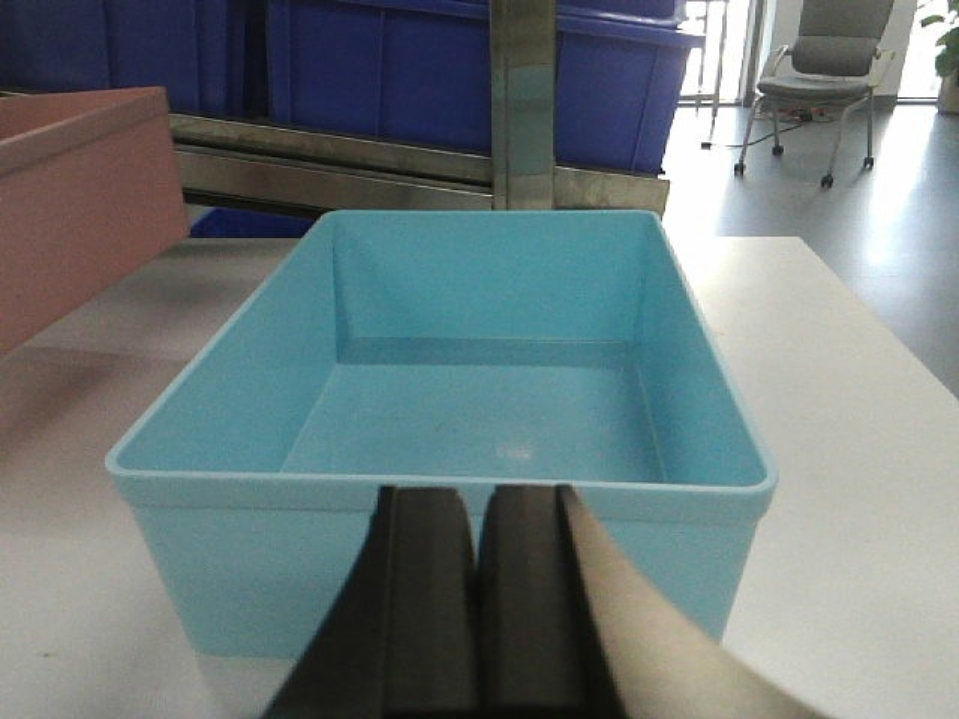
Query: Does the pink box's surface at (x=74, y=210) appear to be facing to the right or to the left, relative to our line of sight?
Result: right
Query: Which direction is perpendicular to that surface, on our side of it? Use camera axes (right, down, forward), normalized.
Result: [0.97, -0.01, -0.22]
